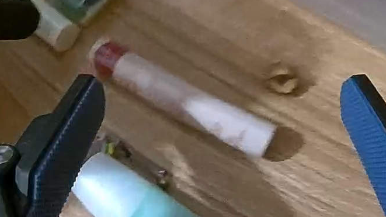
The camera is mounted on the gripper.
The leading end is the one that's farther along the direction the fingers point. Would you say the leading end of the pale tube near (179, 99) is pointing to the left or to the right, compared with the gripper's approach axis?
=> left
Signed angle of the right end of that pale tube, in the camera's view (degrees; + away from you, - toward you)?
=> -17
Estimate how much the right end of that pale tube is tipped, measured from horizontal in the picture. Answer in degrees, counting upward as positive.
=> -28
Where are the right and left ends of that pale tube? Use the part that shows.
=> (269, 143) and (91, 49)
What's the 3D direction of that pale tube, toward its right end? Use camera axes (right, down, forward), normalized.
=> [0.86, 0.45, -0.23]
